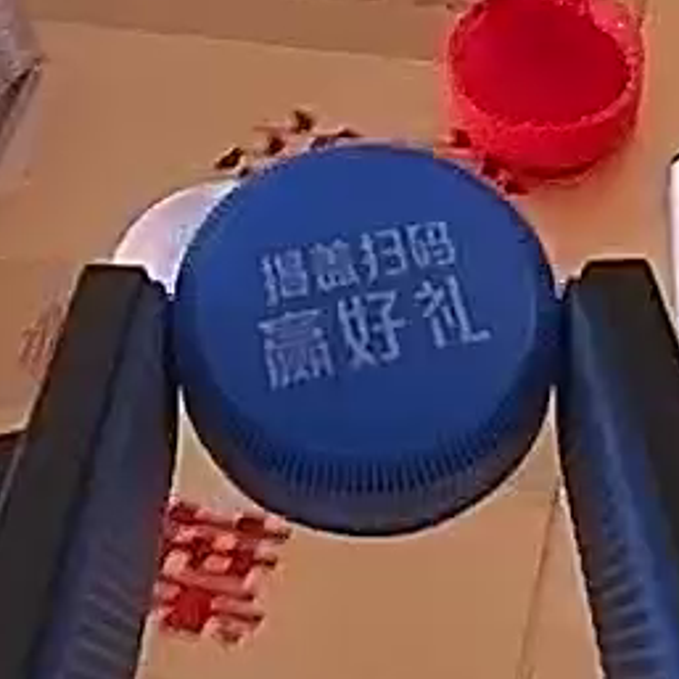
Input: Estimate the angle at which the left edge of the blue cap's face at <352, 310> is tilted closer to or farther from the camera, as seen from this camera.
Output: farther by 3 degrees
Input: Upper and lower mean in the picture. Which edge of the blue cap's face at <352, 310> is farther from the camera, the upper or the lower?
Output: upper
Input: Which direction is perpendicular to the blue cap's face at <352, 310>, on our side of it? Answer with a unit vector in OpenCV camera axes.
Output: x=-0.05, y=-0.40, z=-0.91
